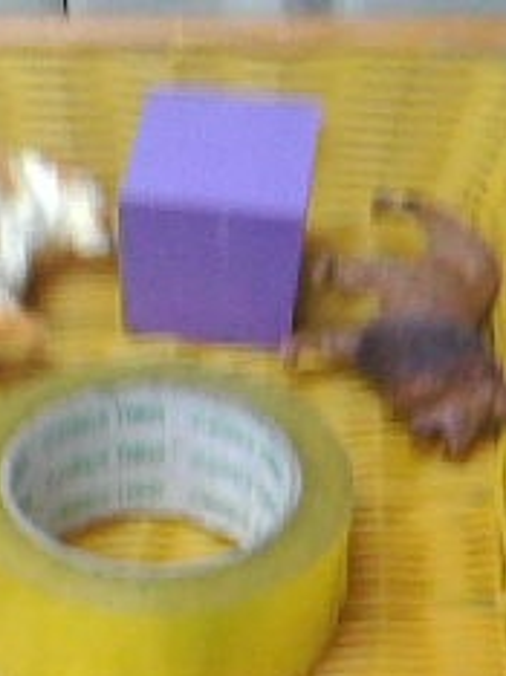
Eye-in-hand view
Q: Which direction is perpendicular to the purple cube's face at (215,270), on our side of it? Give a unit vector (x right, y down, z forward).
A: x=-0.13, y=0.67, z=-0.73
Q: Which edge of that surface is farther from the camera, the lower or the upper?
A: the lower edge
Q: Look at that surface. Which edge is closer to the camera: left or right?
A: the right edge
